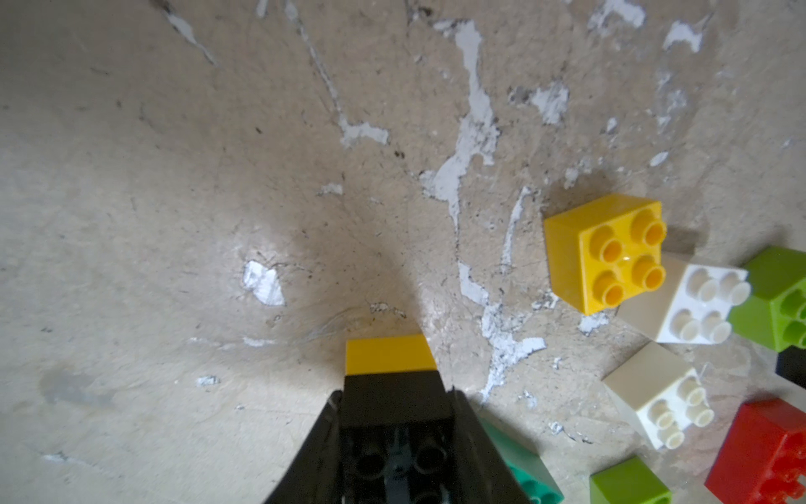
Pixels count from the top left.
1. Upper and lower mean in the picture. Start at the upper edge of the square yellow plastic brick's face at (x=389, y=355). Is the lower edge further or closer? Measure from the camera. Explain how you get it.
Normal (right, down, forward): [0.00, -0.96, -0.27]
Result: Closer
